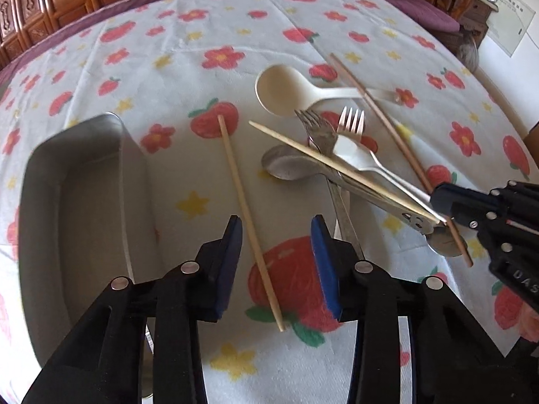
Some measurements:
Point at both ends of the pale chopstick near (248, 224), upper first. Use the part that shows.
(220, 114) and (283, 331)
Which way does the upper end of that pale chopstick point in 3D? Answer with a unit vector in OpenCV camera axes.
[-0.29, -0.90, 0.33]
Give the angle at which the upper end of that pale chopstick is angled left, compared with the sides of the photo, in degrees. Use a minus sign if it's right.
16
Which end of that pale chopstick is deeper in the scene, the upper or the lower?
Upper.
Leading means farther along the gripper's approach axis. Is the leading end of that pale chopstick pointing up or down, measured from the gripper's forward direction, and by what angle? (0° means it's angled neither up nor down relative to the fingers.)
45° up.
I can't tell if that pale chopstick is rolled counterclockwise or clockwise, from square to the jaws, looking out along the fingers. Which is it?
Counterclockwise.
